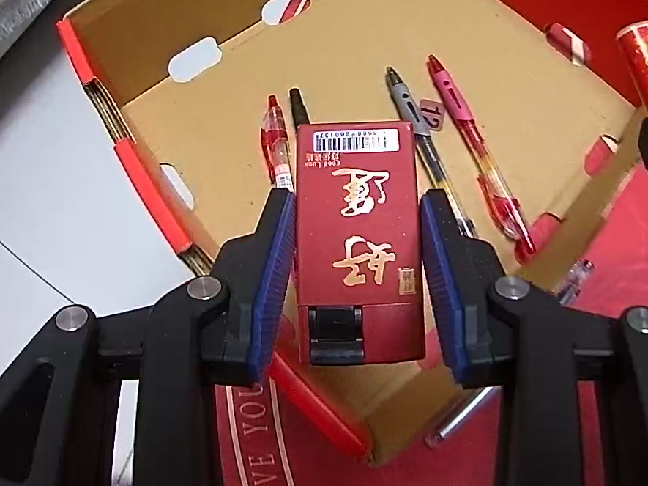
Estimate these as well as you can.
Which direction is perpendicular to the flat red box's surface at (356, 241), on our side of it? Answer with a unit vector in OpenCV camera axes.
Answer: (-0.09, -0.09, -0.99)
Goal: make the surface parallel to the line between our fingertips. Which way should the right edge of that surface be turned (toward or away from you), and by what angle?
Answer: Turn it 2° away from me.
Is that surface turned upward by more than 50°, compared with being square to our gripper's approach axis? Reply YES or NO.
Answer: NO
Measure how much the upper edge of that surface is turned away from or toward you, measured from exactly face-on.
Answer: 6° away.
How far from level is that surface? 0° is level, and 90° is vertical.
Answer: 11°.
